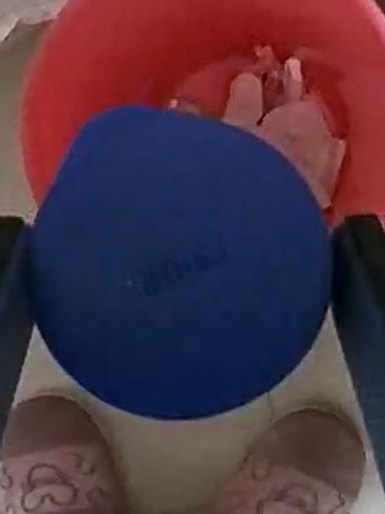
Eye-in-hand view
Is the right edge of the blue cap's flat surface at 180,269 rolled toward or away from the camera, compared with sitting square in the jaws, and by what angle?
8° toward the camera
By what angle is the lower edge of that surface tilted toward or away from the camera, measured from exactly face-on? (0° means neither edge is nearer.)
2° toward the camera
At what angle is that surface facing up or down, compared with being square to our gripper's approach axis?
34° up
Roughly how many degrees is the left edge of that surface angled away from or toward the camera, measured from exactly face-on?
8° away from the camera
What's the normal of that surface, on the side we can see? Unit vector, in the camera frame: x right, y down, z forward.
[-0.12, -0.05, -0.99]
